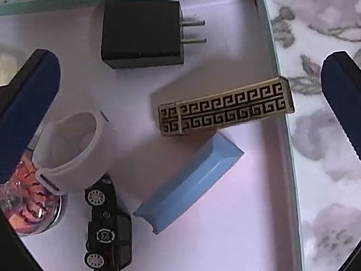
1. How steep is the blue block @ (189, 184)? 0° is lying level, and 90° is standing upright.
1°.
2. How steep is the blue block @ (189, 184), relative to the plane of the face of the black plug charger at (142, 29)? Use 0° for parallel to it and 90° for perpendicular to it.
3°.
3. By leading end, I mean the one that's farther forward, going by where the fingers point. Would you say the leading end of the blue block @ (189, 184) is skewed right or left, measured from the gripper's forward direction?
Right.
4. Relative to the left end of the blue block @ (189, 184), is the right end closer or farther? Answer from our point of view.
Closer.
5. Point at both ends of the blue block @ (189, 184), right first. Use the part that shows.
(232, 141) and (144, 224)
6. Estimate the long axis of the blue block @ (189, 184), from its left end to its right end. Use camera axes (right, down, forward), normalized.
[0.68, -0.73, -0.10]
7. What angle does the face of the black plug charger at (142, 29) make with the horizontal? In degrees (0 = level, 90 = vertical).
4°.
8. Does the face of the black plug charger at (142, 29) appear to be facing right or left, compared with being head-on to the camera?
Left.
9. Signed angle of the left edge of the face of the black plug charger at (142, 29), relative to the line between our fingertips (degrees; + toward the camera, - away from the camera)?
-4
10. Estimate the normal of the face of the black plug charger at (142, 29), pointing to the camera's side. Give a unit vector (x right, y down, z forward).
[-0.08, -0.01, -1.00]
